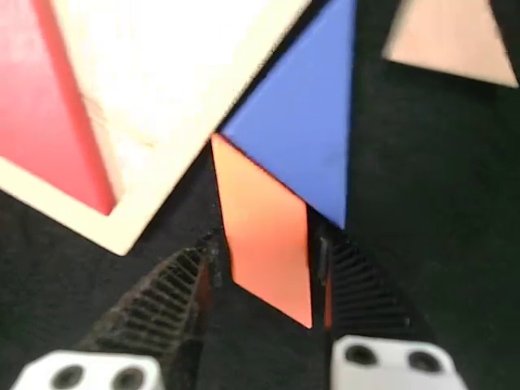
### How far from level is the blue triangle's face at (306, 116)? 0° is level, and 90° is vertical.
2°

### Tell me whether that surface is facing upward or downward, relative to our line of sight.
Down

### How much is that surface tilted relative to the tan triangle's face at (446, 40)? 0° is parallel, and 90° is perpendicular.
4°

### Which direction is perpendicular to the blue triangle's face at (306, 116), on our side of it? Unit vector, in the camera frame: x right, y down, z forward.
[0.05, 0.43, -0.90]

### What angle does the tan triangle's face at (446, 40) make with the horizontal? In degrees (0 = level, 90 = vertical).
1°

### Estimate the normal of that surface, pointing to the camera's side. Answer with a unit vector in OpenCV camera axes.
[0.01, 0.39, -0.92]

